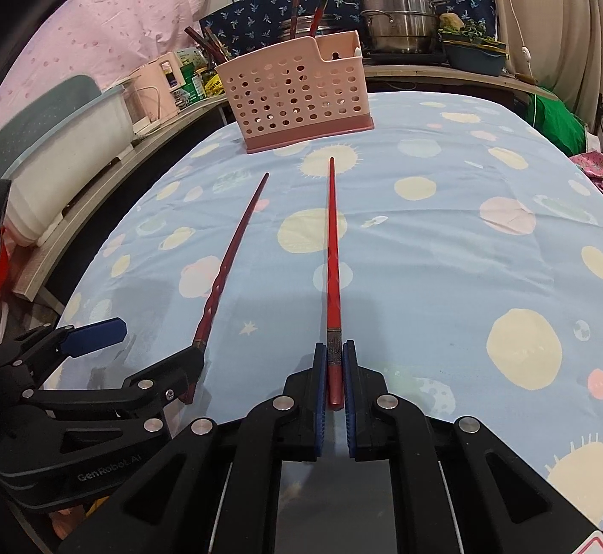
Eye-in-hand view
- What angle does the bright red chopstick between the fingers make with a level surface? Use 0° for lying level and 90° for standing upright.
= 2°
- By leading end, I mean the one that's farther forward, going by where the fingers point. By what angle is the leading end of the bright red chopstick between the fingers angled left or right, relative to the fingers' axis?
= left by 1°
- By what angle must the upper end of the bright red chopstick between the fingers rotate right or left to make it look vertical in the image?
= turn it right by 1°
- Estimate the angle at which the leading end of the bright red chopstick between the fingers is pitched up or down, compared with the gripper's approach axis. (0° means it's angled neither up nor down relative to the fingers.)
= up by 36°
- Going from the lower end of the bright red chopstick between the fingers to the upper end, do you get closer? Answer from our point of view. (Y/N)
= N
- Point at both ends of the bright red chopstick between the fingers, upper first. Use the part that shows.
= (331, 157) and (336, 410)
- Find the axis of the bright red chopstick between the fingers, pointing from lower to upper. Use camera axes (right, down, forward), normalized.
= (0.06, -0.75, 0.66)
